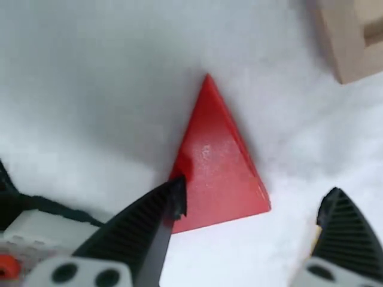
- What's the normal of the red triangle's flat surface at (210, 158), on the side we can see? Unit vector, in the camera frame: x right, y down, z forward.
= (-0.12, 0.53, -0.84)
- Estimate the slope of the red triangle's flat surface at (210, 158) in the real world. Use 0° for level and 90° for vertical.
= 1 deg.
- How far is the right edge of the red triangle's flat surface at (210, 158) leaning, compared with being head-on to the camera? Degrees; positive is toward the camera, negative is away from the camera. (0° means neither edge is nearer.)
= 5
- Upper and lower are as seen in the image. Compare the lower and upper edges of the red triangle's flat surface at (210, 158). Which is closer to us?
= The upper edge.
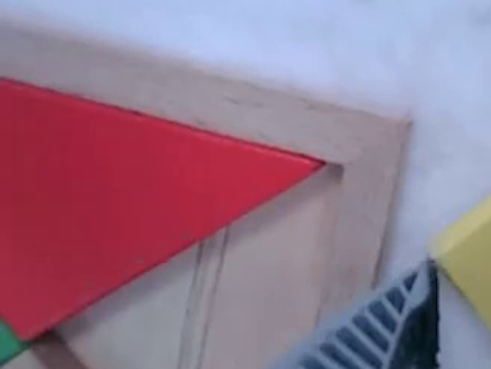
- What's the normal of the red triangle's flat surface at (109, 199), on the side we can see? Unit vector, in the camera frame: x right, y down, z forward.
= (-0.32, 0.30, -0.90)
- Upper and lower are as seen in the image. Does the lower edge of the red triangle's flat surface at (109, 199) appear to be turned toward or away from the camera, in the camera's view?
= Away from the camera.
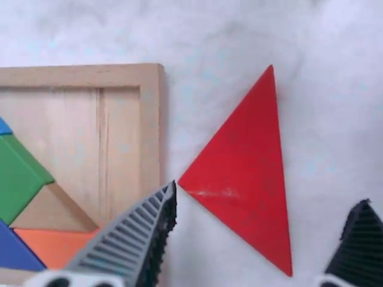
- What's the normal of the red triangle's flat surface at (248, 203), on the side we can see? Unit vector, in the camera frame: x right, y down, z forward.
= (-0.16, 0.18, -0.97)
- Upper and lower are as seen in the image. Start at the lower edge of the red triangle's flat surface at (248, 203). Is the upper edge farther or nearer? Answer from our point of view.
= Nearer.
